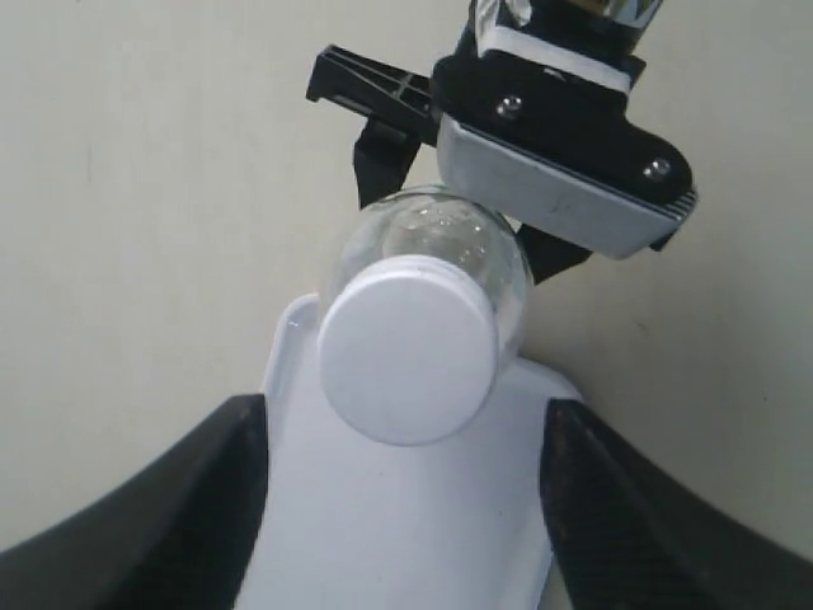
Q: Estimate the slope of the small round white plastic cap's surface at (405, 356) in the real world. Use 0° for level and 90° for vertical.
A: 7°
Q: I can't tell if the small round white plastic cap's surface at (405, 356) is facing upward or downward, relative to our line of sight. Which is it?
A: down
